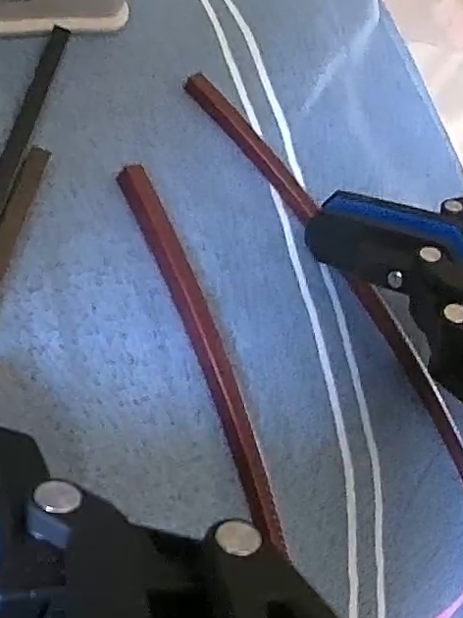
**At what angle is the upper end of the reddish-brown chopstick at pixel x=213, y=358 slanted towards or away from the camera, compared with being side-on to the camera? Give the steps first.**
Ends: upper x=128, y=165; lower x=275, y=556
Axis, lower to upper (right, down, forward): x=-0.42, y=-0.90, z=0.12
Result: 4 degrees away

